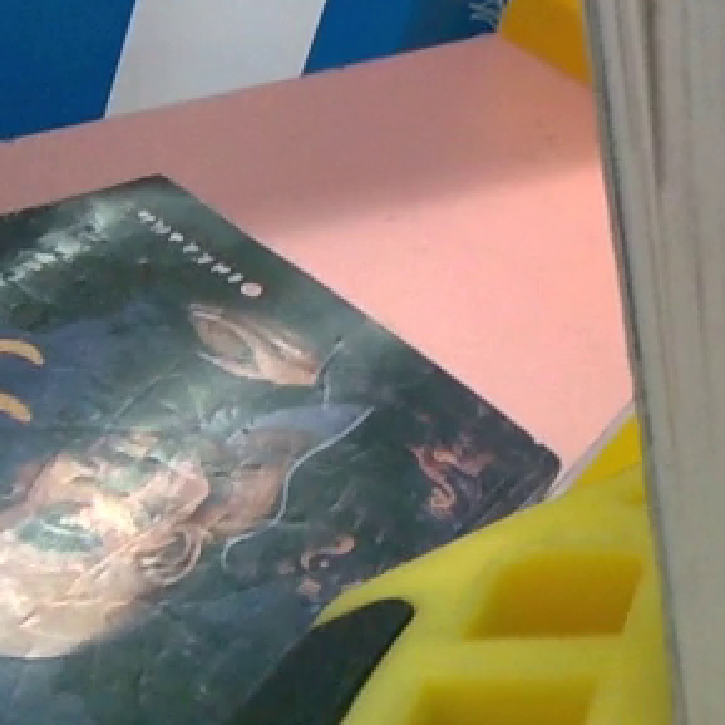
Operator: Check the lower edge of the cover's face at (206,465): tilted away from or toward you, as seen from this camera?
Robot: toward me
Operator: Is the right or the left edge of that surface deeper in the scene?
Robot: the right edge
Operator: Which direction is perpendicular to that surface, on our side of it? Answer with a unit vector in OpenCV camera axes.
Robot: (0.30, -0.69, -0.65)
